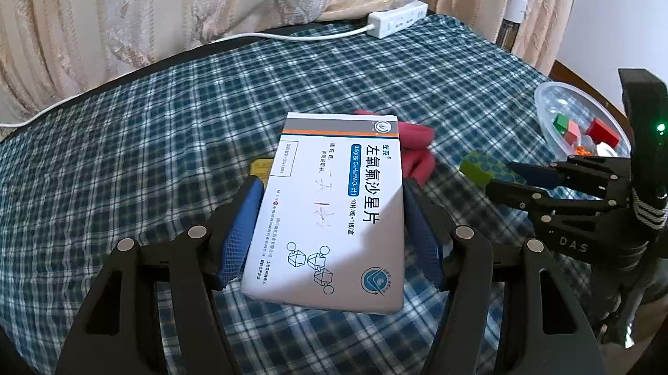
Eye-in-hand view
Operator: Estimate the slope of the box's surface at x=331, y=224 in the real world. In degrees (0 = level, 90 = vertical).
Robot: 5 degrees
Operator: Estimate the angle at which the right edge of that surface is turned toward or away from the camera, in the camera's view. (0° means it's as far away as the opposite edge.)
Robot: 4 degrees toward
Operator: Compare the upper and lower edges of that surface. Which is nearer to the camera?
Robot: Lower
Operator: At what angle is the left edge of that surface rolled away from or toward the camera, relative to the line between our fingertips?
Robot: 4 degrees away
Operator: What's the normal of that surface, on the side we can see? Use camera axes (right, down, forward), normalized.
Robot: [-0.05, -0.49, -0.87]
